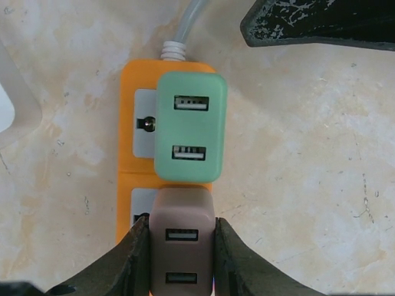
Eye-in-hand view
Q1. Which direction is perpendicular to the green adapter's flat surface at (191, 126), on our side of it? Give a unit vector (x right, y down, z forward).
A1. (0.03, 0.07, -1.00)

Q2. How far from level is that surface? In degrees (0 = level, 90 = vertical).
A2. 0 deg

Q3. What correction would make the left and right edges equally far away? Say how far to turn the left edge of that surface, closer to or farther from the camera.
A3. Turn it 1 deg farther from the camera

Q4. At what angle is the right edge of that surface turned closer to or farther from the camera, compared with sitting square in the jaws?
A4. 0 deg

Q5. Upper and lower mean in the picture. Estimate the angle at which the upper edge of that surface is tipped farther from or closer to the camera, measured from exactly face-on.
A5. 0 deg

